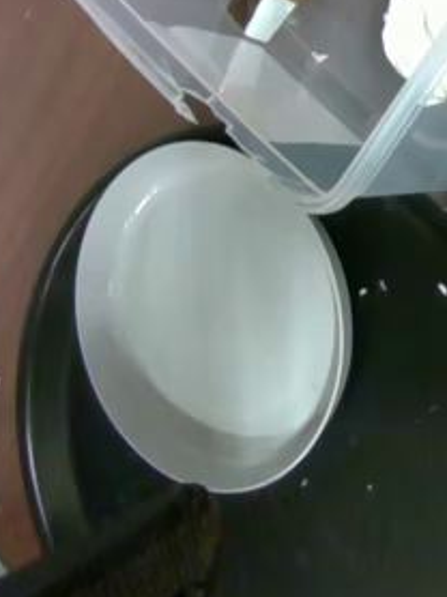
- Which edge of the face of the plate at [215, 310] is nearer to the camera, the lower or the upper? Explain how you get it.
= Normal (right, down, forward): (-0.70, 0.14, -0.70)
Result: Upper.
